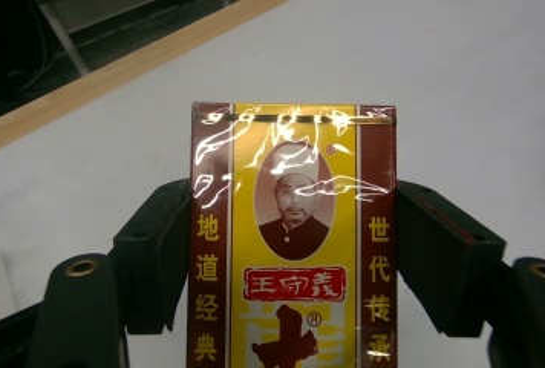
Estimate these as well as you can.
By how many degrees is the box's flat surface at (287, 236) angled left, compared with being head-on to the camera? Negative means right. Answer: -4
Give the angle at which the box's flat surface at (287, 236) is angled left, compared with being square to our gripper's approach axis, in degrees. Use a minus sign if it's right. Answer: 0
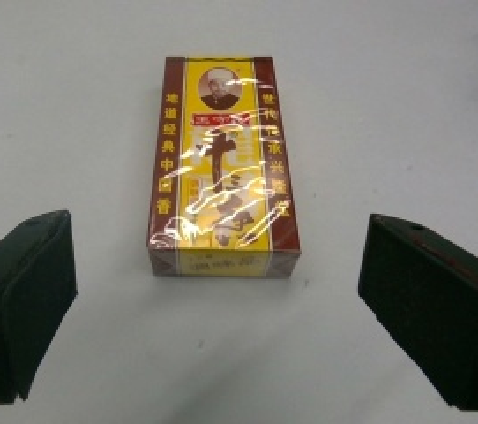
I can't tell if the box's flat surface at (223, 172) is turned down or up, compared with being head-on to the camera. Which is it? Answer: up
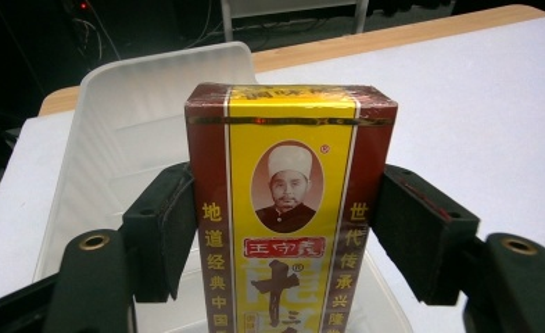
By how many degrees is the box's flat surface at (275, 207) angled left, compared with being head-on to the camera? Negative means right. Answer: -5
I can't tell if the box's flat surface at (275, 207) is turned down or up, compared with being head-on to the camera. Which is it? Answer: down
